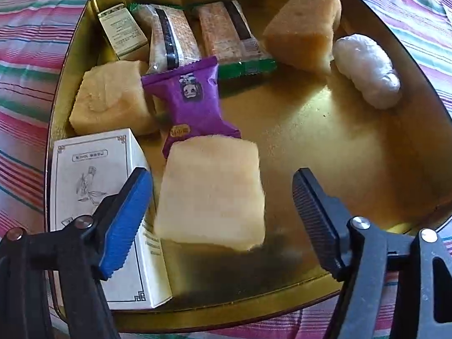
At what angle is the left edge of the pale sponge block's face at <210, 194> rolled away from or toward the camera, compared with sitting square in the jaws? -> away from the camera by 3°
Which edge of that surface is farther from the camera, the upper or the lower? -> the upper edge
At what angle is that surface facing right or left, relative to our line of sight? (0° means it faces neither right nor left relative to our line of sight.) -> left by 4°
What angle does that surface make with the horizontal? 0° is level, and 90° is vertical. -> 3°
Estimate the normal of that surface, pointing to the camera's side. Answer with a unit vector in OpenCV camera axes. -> [-0.02, -0.33, -0.94]
